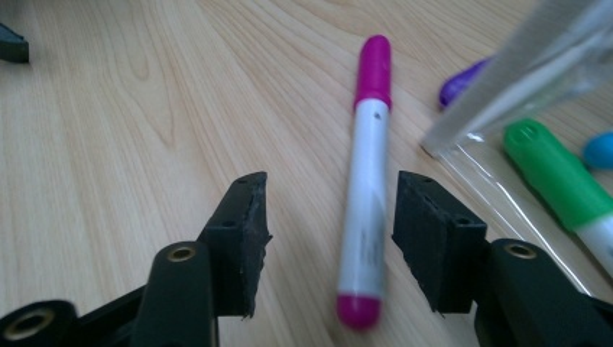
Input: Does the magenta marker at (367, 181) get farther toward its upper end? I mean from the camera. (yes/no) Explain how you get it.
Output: Ends: upper (376, 35); lower (358, 329)
Axis, lower to upper (right, down, forward): [0.14, -0.88, 0.46]
Result: yes
